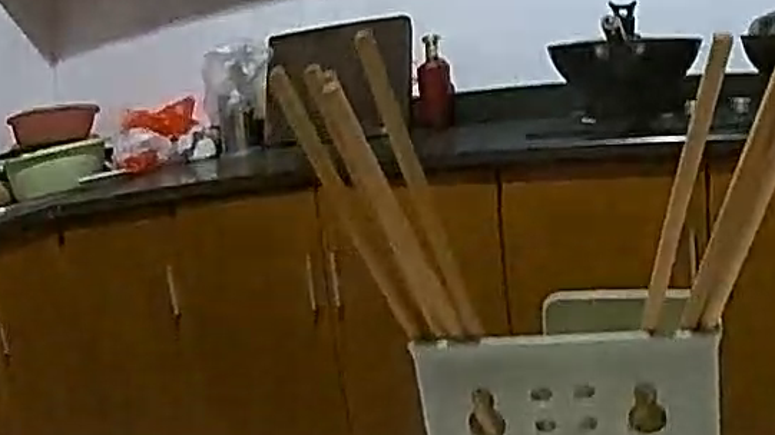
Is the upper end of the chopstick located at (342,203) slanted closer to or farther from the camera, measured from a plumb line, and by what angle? 0°
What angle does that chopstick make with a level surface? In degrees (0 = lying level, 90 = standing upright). 67°
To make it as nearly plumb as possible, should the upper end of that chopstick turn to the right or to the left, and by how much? turn it right by 23°
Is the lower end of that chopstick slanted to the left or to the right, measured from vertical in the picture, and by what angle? right by 28°
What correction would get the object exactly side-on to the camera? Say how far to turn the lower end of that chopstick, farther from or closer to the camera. turn it closer to the camera by 6°
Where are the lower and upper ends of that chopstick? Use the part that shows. (417,338) and (274,66)
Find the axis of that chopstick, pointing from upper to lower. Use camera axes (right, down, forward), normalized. (0.48, 0.87, 0.14)
